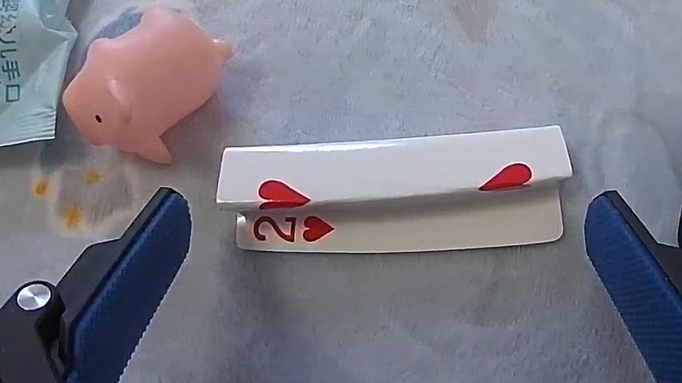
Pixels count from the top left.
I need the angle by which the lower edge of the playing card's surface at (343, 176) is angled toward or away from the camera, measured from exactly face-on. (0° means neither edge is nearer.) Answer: Toward the camera by 19 deg.
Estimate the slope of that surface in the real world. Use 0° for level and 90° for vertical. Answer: 2 deg.
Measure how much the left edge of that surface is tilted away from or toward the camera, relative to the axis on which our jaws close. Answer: Away from the camera by 4 deg.
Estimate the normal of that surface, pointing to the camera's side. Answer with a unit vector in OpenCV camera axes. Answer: x=-0.15, y=-0.30, z=-0.94
